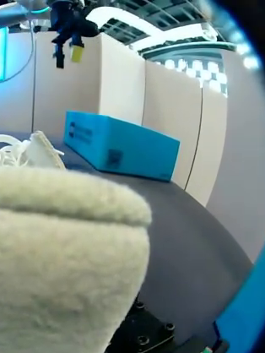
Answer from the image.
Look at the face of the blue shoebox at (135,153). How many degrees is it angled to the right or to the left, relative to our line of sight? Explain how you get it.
Normal (right, down, forward): x=0.55, y=0.39, z=-0.74
Result: 37 deg right

